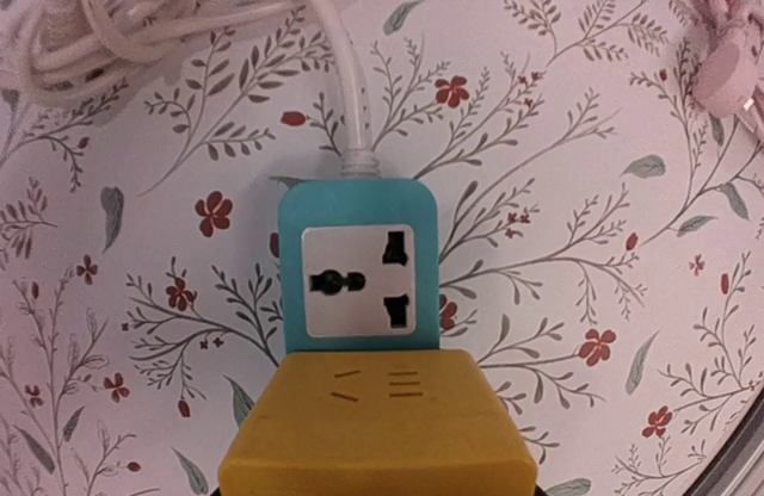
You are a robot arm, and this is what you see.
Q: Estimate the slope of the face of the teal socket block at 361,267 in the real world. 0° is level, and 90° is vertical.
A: 2 degrees
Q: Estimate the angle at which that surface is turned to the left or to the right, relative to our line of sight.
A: left by 3 degrees
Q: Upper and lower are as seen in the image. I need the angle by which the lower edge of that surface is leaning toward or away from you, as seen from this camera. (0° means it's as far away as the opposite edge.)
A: away by 5 degrees
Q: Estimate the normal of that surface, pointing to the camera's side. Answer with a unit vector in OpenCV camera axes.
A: [0.00, 0.04, -1.00]
